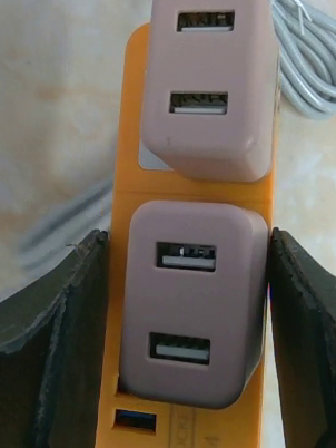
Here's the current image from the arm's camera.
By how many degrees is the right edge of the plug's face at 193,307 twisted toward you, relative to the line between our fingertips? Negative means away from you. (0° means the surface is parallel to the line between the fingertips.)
10
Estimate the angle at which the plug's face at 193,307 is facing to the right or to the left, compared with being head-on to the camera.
10° to the left
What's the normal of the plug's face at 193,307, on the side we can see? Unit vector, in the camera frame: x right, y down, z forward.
x=-0.22, y=-0.04, z=-0.97
